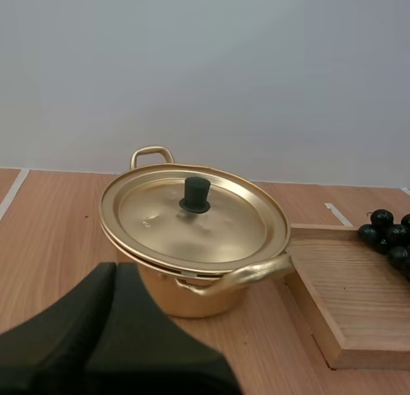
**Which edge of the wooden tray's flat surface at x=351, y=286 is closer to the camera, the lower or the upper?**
lower

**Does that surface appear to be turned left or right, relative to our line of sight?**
right

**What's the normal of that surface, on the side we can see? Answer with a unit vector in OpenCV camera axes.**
(0.16, -0.86, -0.49)

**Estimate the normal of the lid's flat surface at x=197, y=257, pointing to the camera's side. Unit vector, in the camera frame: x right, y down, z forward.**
(0.17, -0.85, -0.49)

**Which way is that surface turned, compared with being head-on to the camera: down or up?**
up

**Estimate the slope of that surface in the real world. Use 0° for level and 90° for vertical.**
1 degree

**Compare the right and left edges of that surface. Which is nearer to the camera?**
left

